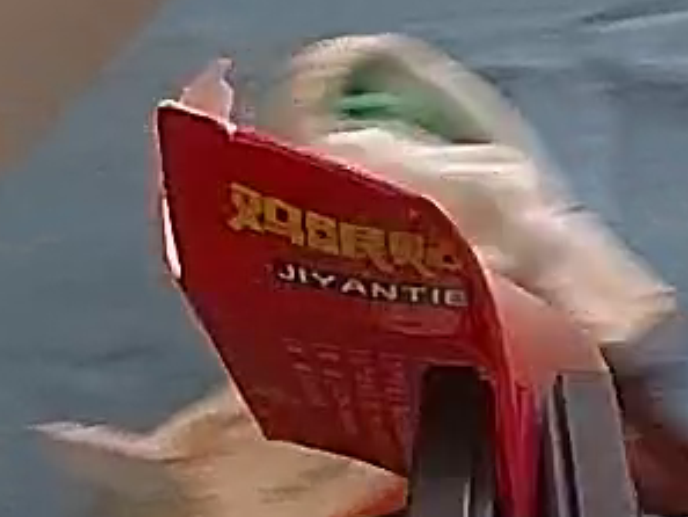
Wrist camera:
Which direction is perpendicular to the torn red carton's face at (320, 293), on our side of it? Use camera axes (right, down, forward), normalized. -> [-0.58, 0.58, -0.58]
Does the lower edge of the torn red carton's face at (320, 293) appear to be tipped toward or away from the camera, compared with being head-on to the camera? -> Away.
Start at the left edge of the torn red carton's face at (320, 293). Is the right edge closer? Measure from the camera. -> Yep.
